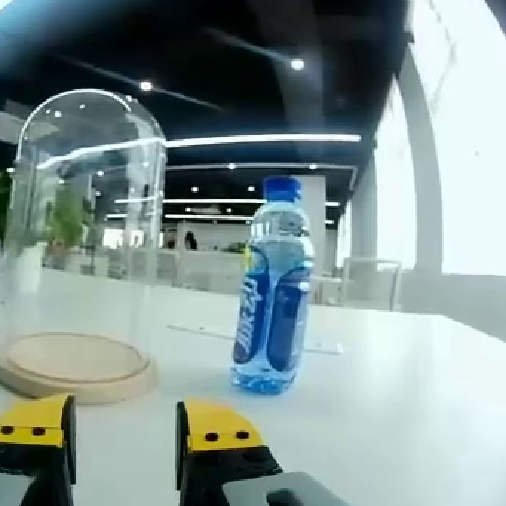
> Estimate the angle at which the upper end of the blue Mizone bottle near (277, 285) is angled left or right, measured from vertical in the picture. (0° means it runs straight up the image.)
6° right
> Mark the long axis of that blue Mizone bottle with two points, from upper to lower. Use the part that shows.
(281, 176) and (260, 393)
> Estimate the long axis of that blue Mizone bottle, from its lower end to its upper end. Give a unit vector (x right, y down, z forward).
x=0.07, y=-0.99, z=0.07
